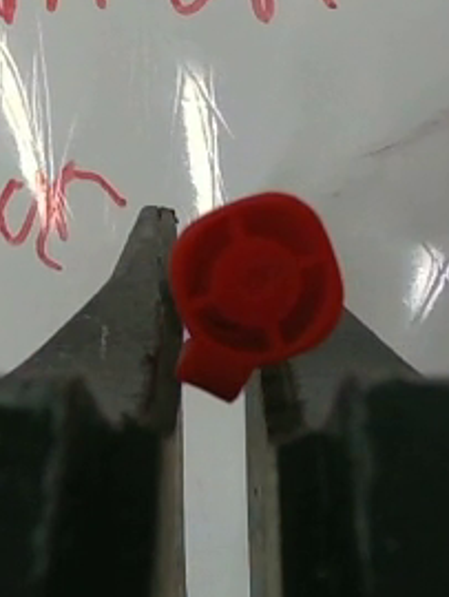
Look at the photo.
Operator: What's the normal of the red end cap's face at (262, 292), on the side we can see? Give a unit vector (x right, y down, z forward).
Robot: (-0.03, 0.22, -0.98)
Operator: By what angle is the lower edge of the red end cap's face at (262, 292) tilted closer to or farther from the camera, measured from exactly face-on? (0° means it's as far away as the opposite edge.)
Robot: 12 deg farther from the camera.
